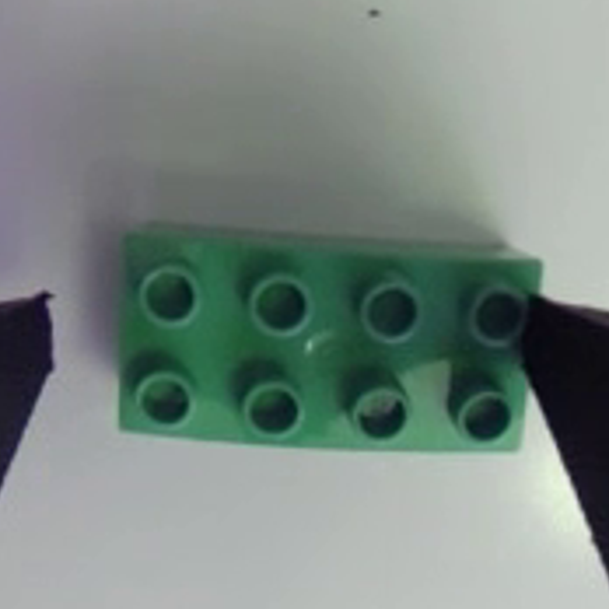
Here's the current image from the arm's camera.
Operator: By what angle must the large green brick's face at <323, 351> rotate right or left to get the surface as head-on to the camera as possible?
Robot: Turn it left by 2°.
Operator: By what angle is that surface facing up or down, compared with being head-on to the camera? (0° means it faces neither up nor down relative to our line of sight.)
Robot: Down by 15°.
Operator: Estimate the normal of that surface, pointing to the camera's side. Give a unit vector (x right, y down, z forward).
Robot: (0.01, 0.20, -0.98)
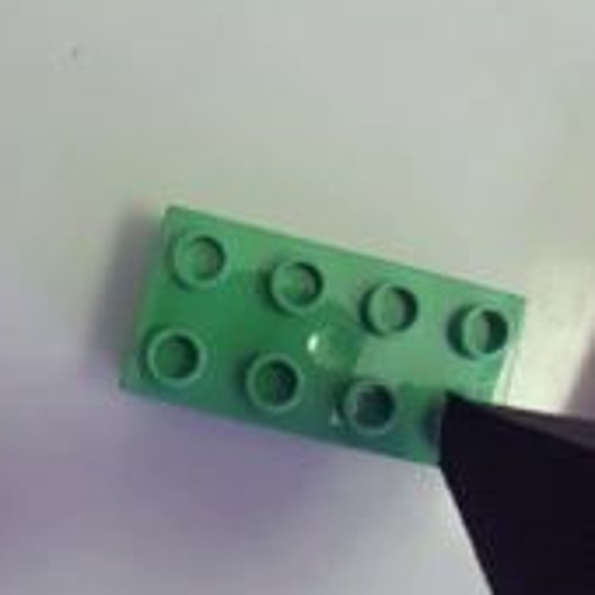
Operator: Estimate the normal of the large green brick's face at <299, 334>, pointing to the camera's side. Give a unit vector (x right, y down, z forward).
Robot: (0.09, -0.05, -1.00)
